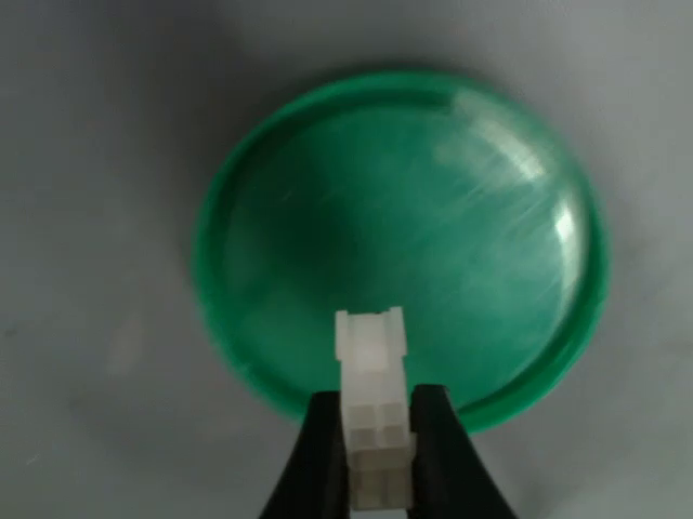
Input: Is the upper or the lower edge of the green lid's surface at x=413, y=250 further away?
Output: the lower edge
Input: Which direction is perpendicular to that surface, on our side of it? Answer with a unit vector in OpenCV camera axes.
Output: (-0.09, 0.49, -0.87)
